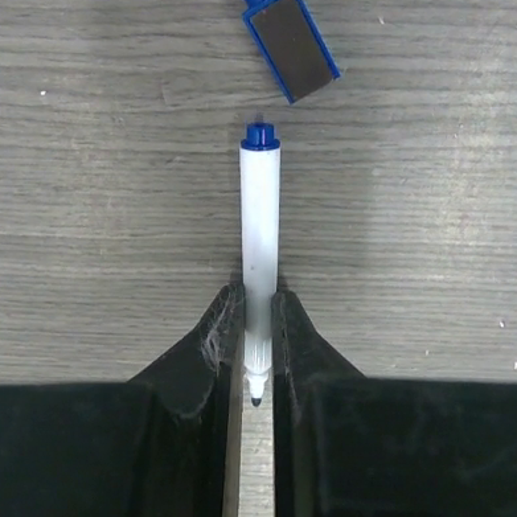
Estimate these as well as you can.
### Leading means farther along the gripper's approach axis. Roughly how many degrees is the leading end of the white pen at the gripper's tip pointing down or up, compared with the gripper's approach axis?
up by 68°

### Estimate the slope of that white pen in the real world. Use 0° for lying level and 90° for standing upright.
4°

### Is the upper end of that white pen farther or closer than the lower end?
closer

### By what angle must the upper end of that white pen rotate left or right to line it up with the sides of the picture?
turn it left by 1°

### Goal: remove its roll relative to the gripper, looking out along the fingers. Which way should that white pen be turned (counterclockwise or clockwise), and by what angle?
0°

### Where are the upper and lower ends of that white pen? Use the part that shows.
(262, 122) and (257, 405)

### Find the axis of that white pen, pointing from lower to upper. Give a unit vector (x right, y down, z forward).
x=0.01, y=-0.86, z=-0.51

